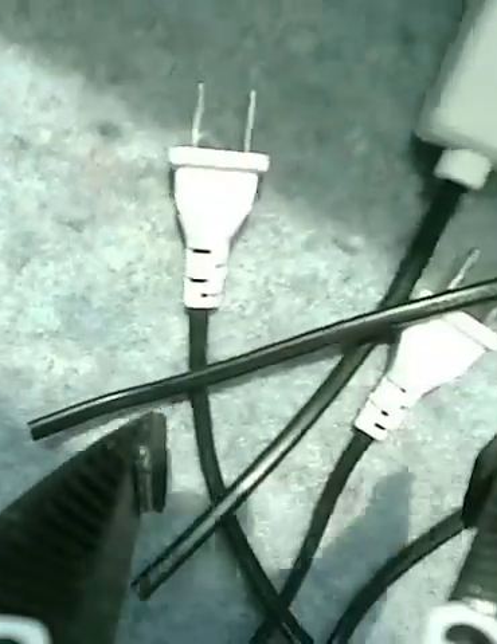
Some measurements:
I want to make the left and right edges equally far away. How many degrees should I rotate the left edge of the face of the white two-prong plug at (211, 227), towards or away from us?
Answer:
turn it 1° away from us
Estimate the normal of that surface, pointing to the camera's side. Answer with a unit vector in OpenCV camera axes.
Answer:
[0.08, 0.15, -0.99]
